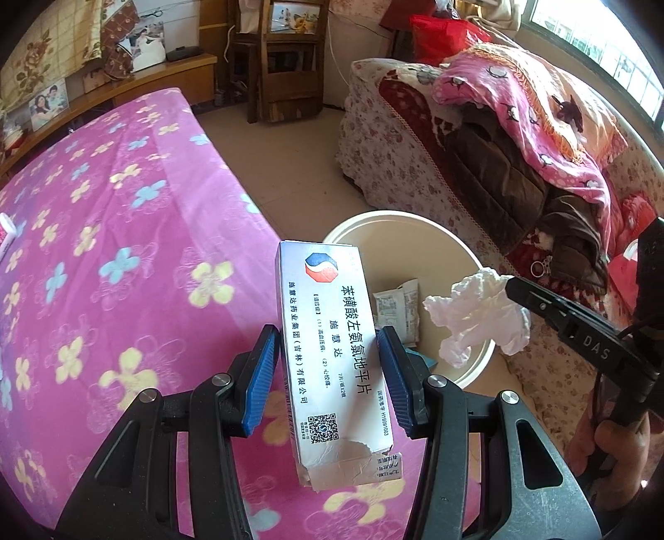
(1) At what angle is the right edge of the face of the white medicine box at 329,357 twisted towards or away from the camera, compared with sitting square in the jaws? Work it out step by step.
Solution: Normal (right, down, forward): x=0.29, y=-0.50, z=-0.81
Line between the fingertips: x=1.00, y=0.01, z=0.03
Result: Away from the camera by 16 degrees
